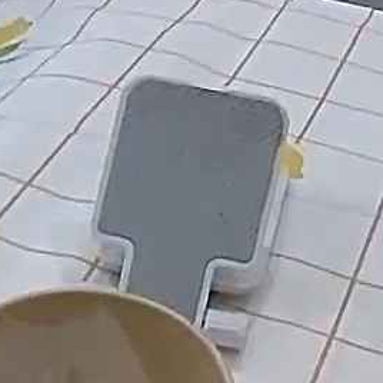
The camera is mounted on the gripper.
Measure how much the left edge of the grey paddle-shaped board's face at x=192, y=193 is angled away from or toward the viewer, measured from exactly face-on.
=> Away by 2°.
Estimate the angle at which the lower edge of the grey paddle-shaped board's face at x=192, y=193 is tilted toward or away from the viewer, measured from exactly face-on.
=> Toward by 9°.
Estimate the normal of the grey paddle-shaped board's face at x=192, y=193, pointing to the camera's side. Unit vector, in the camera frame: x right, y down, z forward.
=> x=-0.04, y=-0.15, z=-0.99
